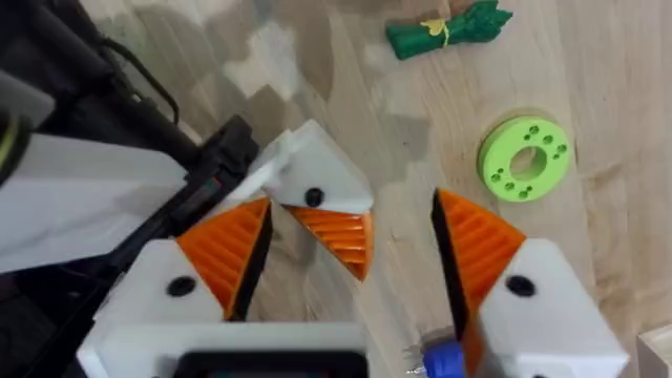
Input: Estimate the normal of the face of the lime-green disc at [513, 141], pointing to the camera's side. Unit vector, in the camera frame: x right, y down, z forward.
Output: x=0.05, y=0.41, z=-0.91
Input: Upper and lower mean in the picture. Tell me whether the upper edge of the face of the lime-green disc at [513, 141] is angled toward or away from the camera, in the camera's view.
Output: toward
